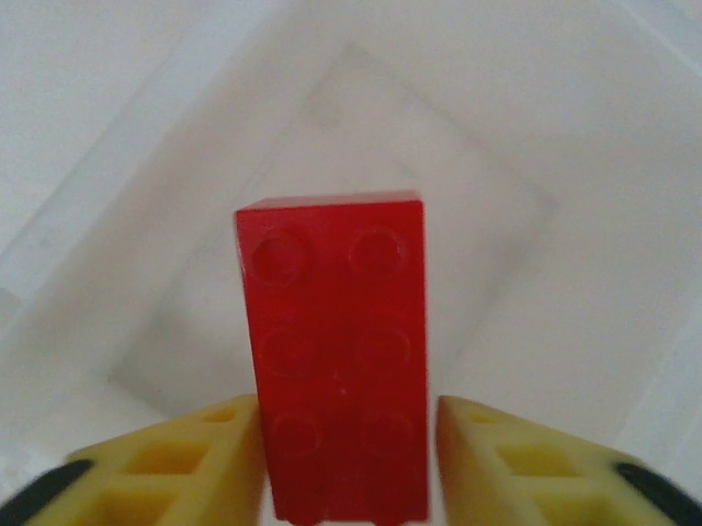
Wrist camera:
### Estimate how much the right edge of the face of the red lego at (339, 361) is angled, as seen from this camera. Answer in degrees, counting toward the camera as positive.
4

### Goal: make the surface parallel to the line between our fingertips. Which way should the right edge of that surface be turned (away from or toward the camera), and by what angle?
turn it away from the camera by 2 deg

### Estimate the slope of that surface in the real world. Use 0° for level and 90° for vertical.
17 deg

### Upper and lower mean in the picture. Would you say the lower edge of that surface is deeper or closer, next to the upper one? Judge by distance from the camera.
deeper

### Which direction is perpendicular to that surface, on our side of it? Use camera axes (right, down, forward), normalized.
(-0.04, 0.21, -0.98)

